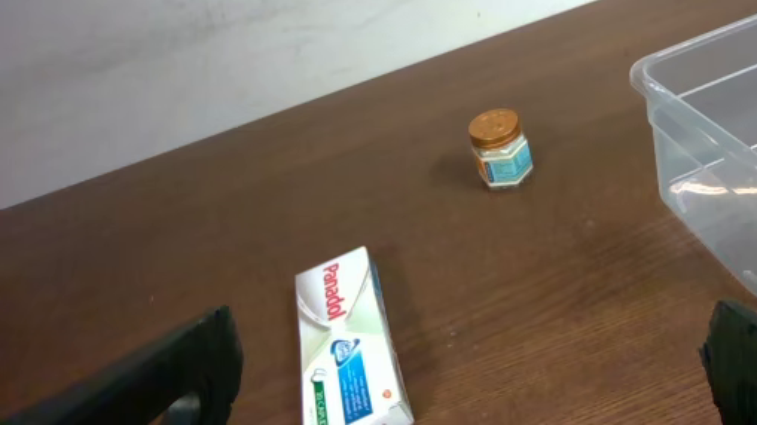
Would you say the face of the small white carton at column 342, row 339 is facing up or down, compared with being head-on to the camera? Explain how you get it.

Normal (right, down, forward): (-0.38, -0.71, -0.59)
Result: Up

